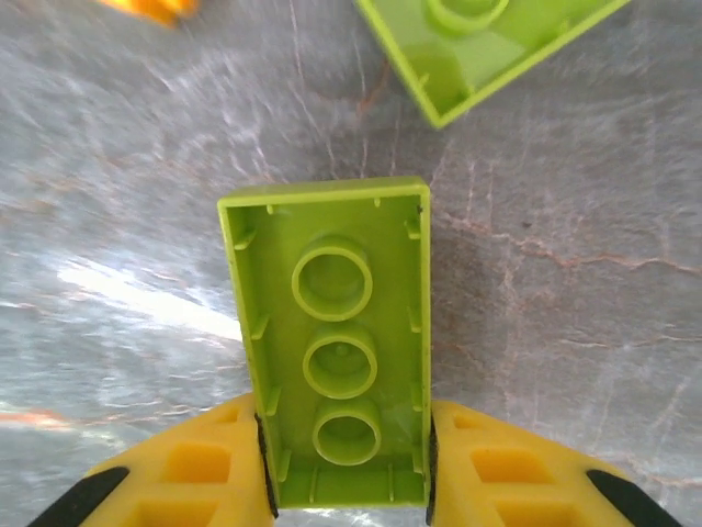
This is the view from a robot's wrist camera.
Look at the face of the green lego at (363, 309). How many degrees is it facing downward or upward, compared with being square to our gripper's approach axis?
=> 5° up
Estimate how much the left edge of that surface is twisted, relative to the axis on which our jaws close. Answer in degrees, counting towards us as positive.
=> -4
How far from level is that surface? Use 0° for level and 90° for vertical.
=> 3°
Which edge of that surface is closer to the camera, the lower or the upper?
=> Upper
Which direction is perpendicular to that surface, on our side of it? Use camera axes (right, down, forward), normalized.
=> x=-0.08, y=0.37, z=-0.93
